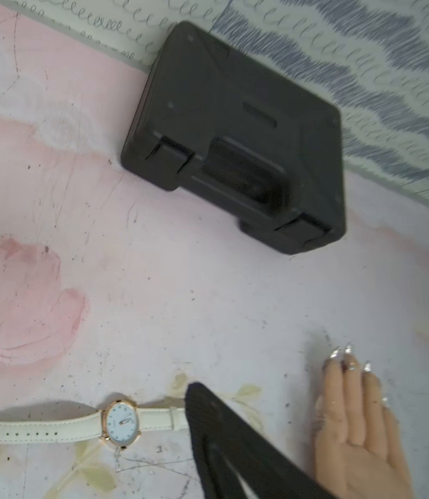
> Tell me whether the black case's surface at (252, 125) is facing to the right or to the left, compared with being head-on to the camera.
to the right
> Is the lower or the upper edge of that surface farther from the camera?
the upper edge
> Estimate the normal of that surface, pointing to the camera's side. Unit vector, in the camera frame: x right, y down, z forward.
(0.65, -0.32, -0.70)
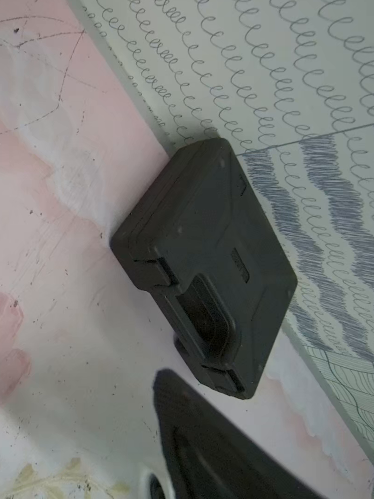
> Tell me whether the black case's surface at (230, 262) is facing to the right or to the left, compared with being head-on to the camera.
to the right
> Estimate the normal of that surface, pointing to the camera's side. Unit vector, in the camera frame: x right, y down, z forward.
(0.83, -0.01, -0.56)
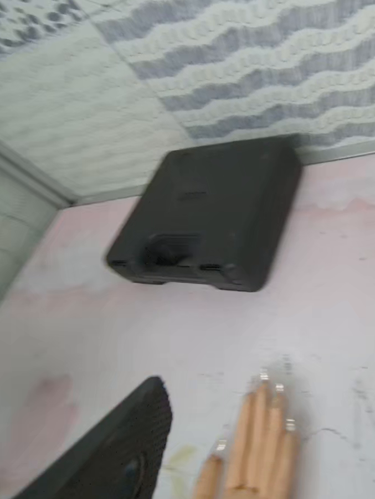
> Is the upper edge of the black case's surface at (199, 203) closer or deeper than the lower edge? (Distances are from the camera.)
deeper
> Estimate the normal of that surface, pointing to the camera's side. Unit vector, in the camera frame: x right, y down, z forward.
(-0.63, -0.49, -0.60)
